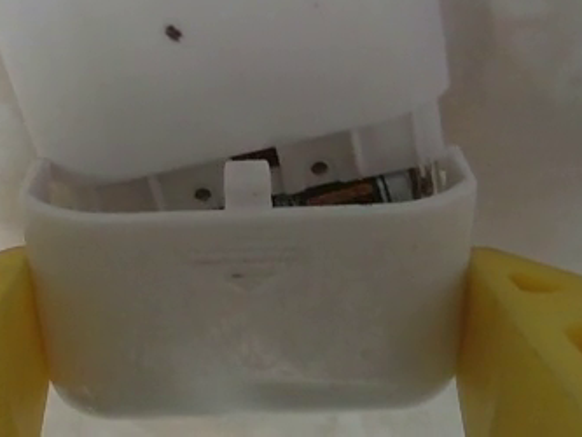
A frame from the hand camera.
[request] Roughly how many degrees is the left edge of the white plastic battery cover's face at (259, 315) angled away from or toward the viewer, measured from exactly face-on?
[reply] 2° toward
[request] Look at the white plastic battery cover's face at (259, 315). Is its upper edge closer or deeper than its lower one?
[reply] closer
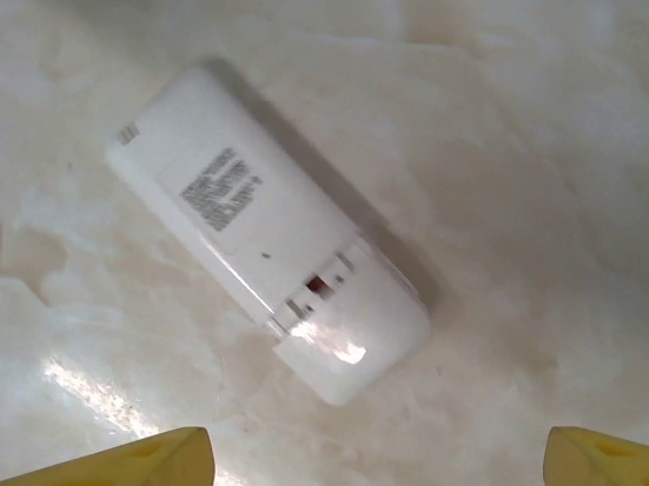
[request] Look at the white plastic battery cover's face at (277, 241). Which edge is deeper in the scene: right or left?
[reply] left
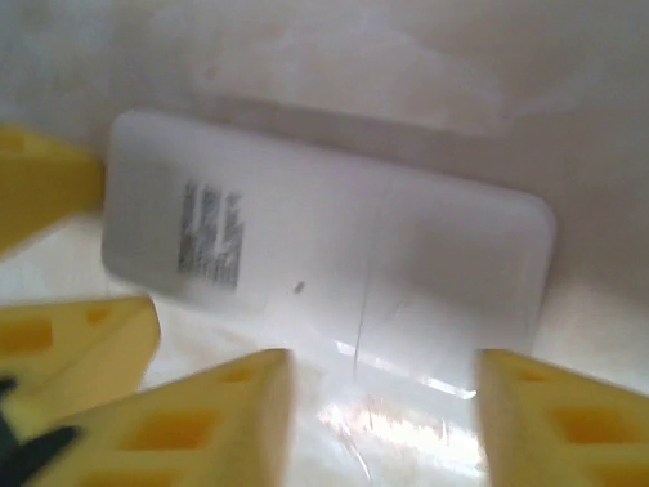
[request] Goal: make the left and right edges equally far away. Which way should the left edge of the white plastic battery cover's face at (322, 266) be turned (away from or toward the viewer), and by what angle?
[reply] turn it 32° toward the viewer
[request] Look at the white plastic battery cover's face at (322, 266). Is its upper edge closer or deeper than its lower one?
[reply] closer
